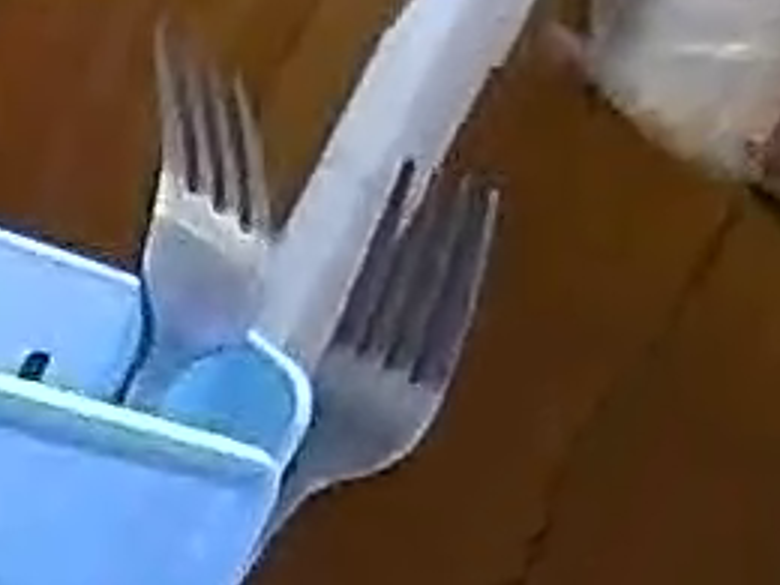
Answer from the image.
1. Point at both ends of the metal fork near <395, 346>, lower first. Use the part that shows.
<309, 519> and <477, 171>
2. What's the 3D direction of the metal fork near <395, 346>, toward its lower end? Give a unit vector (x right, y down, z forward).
(-0.46, 0.88, -0.08)
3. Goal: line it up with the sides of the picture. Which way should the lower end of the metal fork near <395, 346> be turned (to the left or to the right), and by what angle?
turn it to the right by 26 degrees
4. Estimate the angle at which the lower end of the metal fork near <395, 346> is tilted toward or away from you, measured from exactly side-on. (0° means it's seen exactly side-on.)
toward me by 3 degrees
